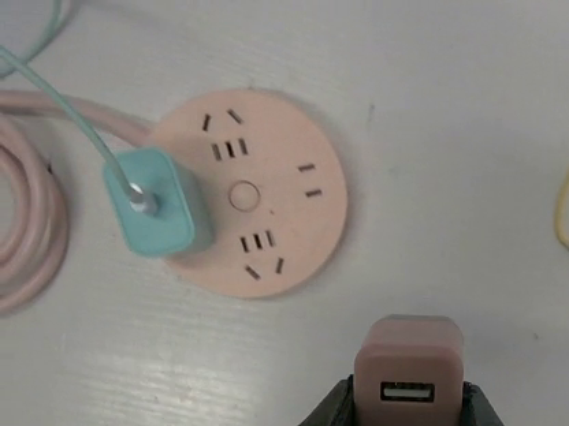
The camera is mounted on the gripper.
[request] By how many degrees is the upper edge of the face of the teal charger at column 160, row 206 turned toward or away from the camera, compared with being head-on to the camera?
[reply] 6 degrees away
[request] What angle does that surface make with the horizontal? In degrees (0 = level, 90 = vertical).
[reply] 2 degrees
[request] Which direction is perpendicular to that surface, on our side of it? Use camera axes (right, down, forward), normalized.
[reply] [-0.03, -0.11, -0.99]
